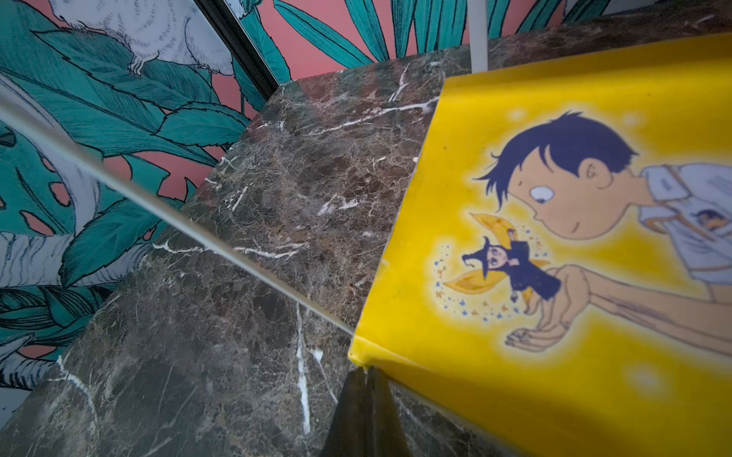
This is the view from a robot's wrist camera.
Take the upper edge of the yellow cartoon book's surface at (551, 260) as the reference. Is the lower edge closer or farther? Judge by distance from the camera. Closer.
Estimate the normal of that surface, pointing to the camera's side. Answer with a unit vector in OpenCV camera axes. x=-0.42, y=-0.46, z=-0.78
